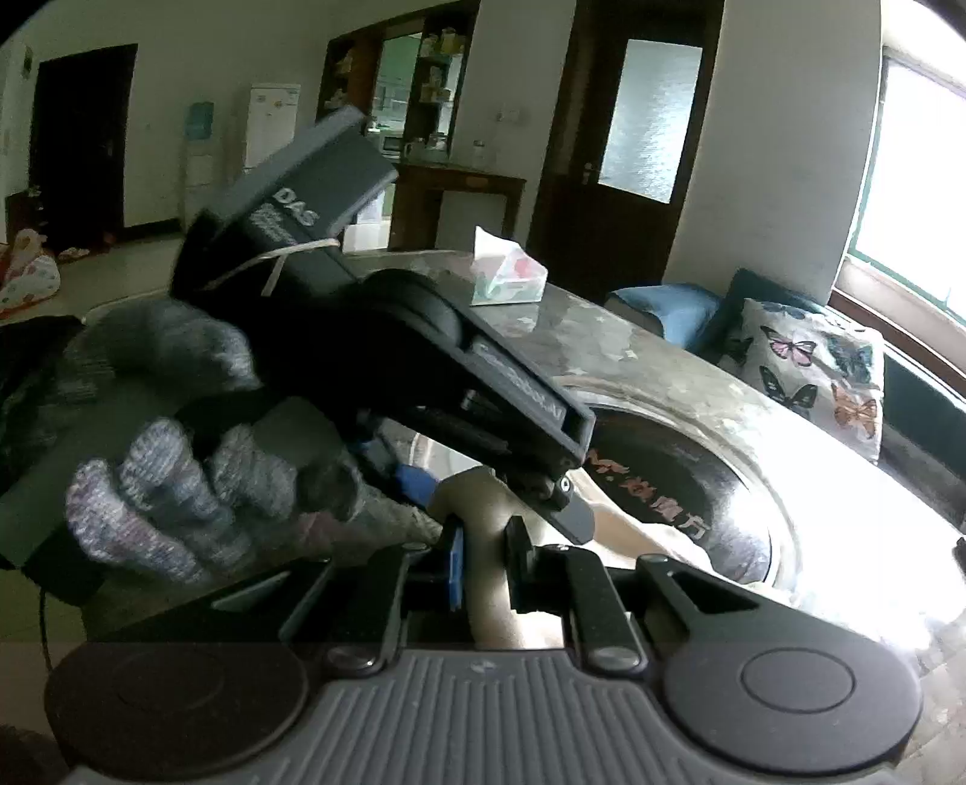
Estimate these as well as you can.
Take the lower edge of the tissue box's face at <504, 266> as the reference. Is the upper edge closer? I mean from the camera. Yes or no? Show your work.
Normal (right, down, forward): x=0.54, y=-0.14, z=-0.83
Result: No.
